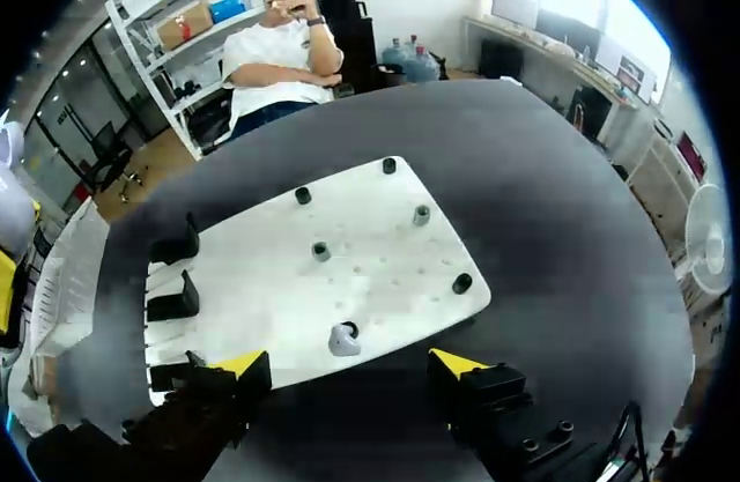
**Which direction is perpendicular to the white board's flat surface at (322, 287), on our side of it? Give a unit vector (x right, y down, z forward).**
[-0.07, -0.52, -0.85]

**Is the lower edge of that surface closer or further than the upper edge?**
closer

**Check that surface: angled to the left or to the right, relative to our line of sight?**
to the left

